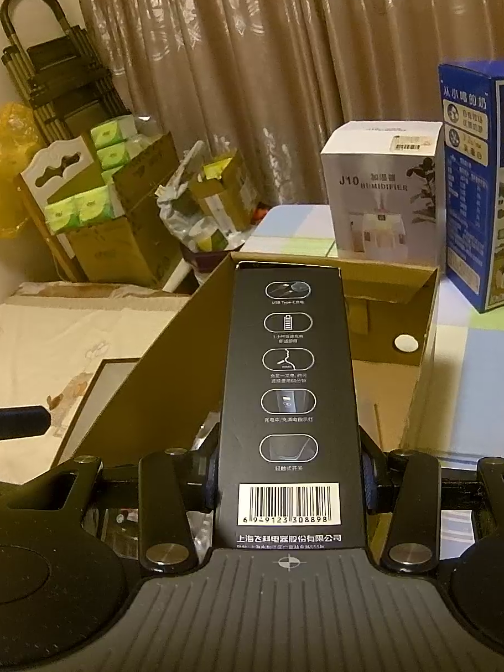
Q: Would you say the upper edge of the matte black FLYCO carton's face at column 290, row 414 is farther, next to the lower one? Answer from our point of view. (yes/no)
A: yes
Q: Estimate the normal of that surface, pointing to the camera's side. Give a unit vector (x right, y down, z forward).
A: x=-0.09, y=-0.63, z=-0.77
